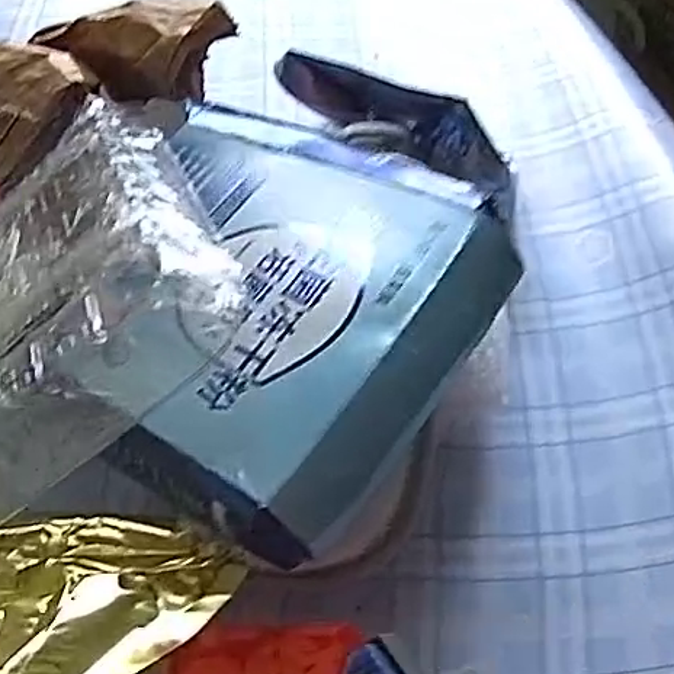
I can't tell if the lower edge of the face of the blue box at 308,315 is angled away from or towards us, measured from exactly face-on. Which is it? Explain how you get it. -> Normal (right, down, forward): (-0.24, -0.60, -0.76)
Result: towards us
